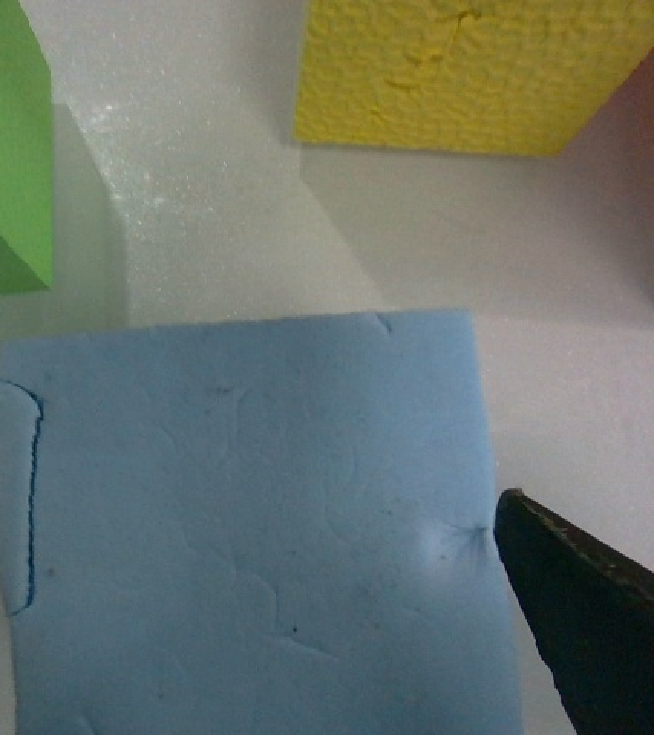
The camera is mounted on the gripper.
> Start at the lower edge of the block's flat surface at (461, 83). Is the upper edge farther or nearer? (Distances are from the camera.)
Nearer
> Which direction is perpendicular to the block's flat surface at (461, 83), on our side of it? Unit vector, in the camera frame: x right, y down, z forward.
x=-0.13, y=0.97, z=-0.20
